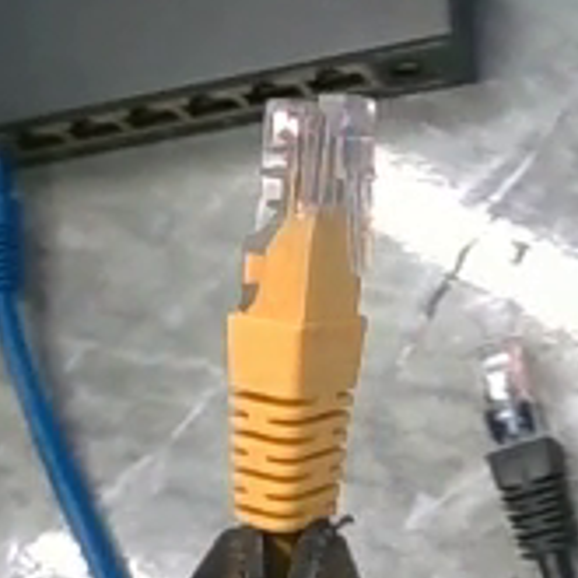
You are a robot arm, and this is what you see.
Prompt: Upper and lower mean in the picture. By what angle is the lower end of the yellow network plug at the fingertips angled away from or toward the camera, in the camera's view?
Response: 6° away

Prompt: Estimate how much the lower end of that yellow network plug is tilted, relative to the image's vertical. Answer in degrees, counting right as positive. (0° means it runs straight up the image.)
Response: -6

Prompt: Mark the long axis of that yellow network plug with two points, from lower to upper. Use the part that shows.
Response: (x=279, y=534) and (x=323, y=92)

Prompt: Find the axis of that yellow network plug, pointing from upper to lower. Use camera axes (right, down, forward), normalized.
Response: [-0.10, 0.99, 0.09]

